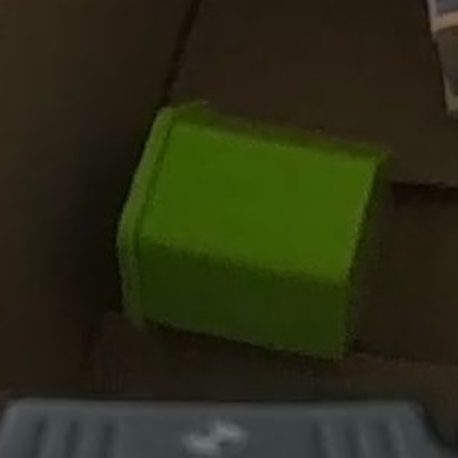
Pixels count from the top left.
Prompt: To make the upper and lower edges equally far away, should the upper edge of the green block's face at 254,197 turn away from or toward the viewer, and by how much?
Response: turn it toward the viewer by 24 deg

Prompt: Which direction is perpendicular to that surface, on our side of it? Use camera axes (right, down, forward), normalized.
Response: x=-0.14, y=-0.37, z=-0.92

